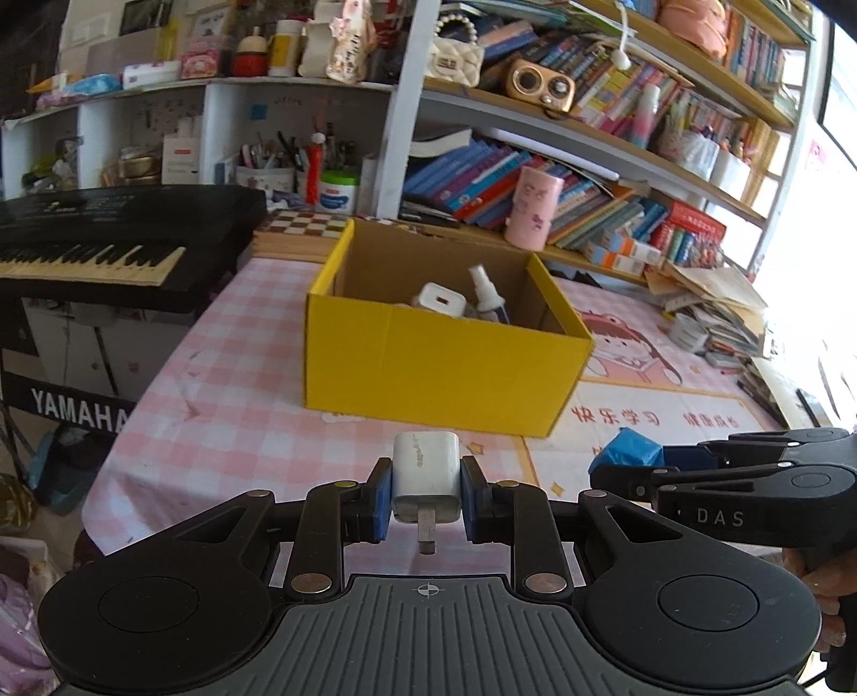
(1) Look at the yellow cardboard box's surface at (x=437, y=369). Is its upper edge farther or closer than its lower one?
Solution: Closer.
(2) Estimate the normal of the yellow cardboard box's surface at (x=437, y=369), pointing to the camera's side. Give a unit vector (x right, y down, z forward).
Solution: x=0.02, y=0.56, z=-0.83
